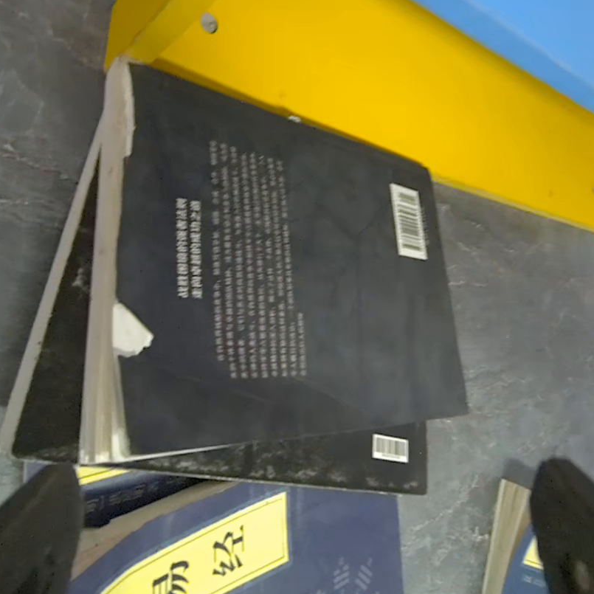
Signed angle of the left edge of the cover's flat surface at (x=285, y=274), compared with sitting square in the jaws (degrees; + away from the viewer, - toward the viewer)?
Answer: -41
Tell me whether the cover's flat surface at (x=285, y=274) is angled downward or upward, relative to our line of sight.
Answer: up
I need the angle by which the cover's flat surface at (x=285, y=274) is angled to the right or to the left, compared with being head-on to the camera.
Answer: right by 41 degrees
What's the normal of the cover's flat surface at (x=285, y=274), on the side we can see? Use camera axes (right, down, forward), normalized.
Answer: [0.66, -0.19, -0.73]
